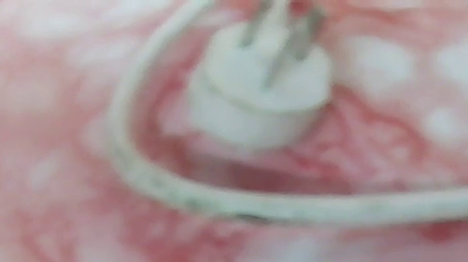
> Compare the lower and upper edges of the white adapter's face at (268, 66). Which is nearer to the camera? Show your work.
Normal (right, down, forward): [0.08, -0.38, -0.92]
Result: the lower edge
